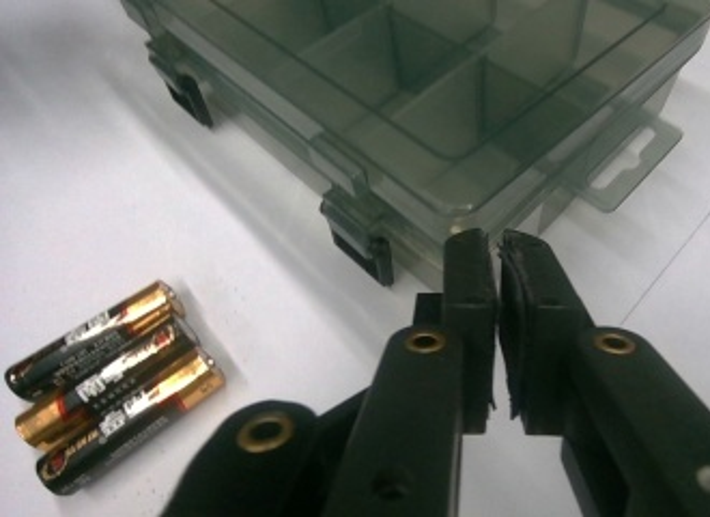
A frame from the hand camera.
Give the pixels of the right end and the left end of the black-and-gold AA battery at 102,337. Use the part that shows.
172,290 and 16,393

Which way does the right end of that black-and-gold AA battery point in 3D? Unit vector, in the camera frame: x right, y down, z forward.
(0.80, -0.59, 0.14)

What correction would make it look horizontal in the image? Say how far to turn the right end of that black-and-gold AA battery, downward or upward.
Turn it 33 deg downward.

